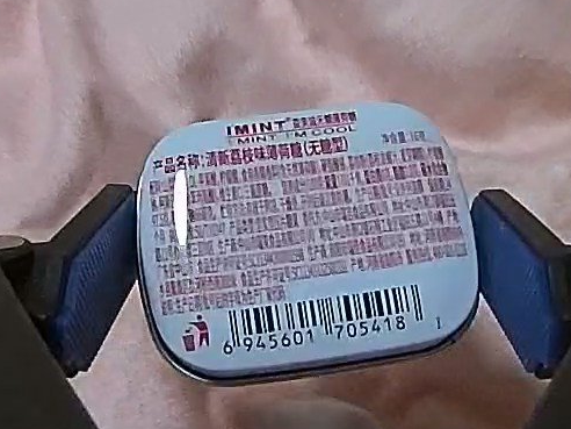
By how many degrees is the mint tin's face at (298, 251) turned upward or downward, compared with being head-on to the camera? 13° upward
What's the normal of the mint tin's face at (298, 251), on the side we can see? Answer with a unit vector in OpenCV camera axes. x=-0.01, y=-0.27, z=-0.96
